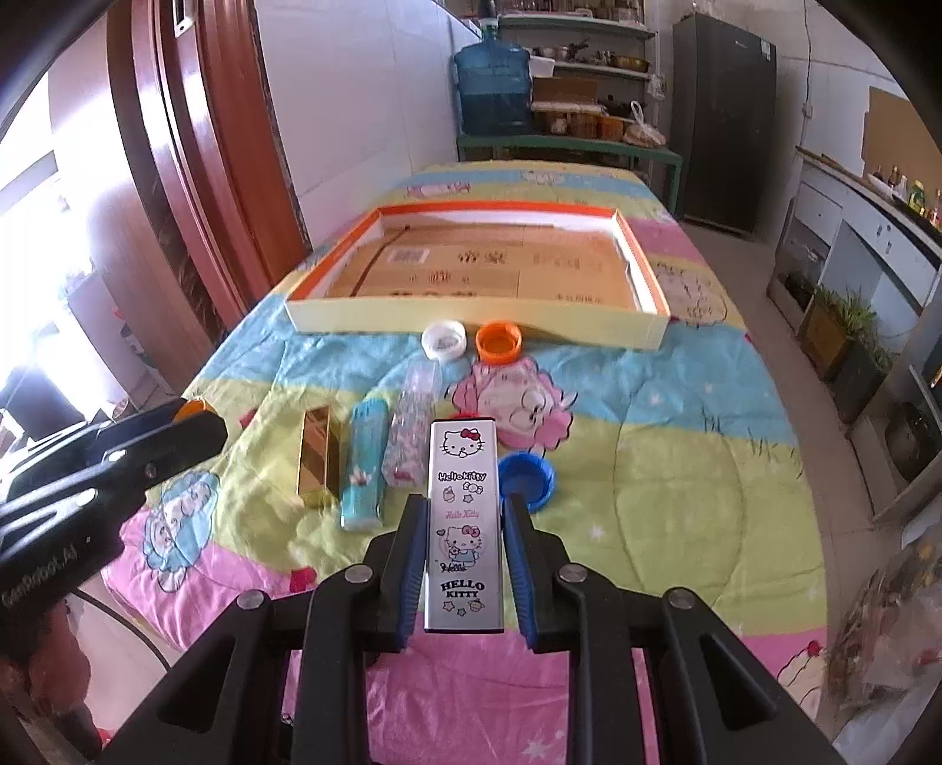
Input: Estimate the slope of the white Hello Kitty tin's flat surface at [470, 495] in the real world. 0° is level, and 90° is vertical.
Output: 4 degrees
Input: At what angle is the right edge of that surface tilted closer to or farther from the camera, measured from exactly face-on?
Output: Closer by 3 degrees
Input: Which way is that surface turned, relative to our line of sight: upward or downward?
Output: Up
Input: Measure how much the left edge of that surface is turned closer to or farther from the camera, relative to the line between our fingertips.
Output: Farther by 4 degrees
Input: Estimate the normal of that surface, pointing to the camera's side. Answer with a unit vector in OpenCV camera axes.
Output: x=-0.05, y=-0.65, z=-0.76
